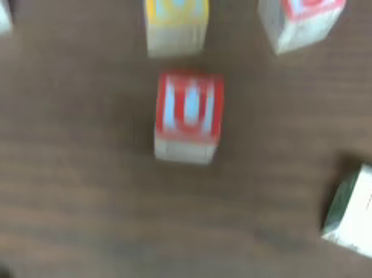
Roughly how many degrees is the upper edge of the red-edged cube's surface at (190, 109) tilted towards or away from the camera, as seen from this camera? away by 21°
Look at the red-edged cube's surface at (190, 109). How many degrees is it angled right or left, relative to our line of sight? right by 3°
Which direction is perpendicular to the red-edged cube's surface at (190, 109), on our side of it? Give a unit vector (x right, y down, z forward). x=0.04, y=-0.31, z=-0.95
